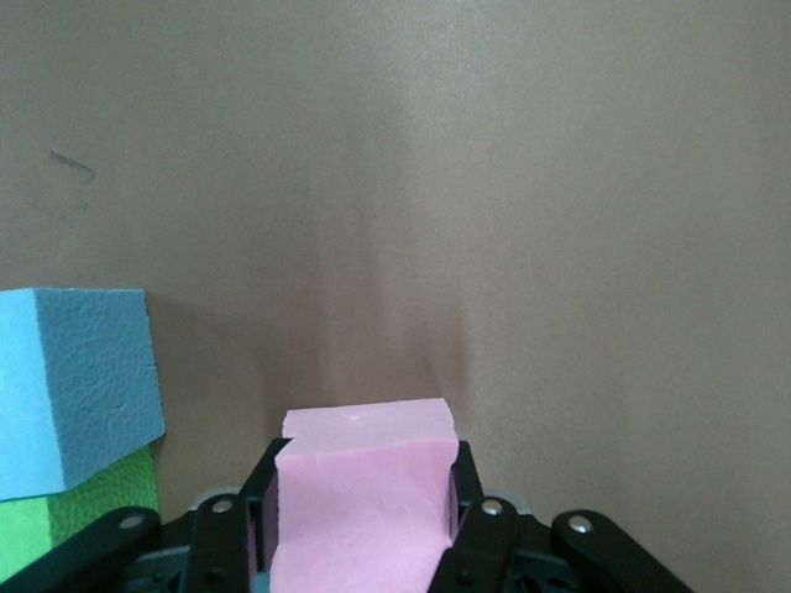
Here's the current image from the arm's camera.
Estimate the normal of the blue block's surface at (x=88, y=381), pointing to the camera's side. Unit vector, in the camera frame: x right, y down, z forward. [0.99, -0.15, -0.02]
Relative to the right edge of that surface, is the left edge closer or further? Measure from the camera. Closer.
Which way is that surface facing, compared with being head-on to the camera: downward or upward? Upward.
